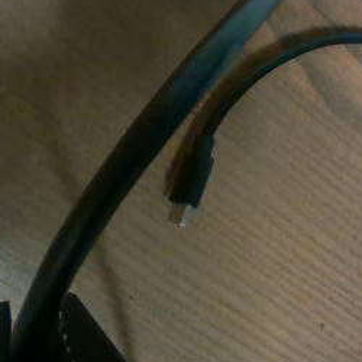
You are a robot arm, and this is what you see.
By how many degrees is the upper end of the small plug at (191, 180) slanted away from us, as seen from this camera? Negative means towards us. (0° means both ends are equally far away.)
-4
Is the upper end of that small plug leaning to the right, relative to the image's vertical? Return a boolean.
True
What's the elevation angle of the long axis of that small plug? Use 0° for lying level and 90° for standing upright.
3 deg.
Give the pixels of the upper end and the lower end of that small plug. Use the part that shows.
(206, 135) and (177, 224)
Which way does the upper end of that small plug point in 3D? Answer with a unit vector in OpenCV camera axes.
(0.30, -0.95, -0.08)
